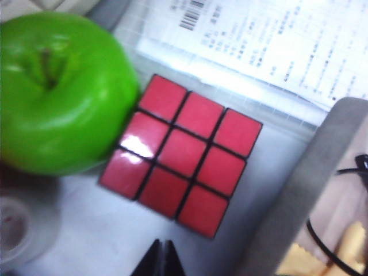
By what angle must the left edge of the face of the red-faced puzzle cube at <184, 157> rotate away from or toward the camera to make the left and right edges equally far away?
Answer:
0°
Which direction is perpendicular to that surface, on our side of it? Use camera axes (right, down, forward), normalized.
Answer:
(0.00, -0.15, -0.99)
